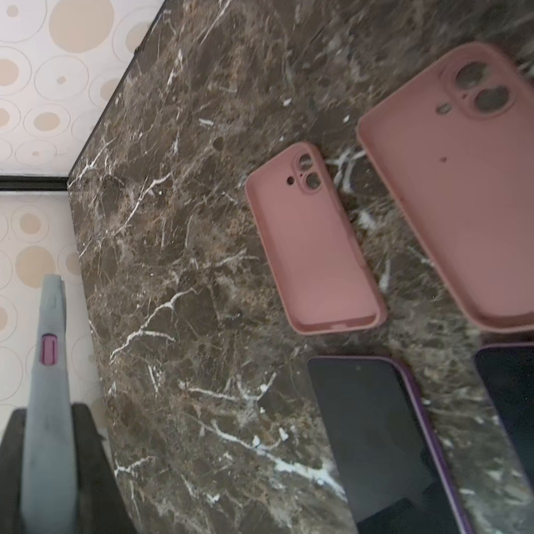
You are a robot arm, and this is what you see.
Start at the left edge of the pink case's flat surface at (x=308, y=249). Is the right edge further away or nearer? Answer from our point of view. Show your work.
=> Normal (right, down, forward): (-0.67, 0.08, -0.74)
Result: Nearer.
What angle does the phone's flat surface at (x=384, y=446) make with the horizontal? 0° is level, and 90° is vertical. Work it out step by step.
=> Normal (right, down, forward): (-0.62, 0.13, -0.78)
Up: (-0.65, 0.07, -0.76)
Result: 4 deg.
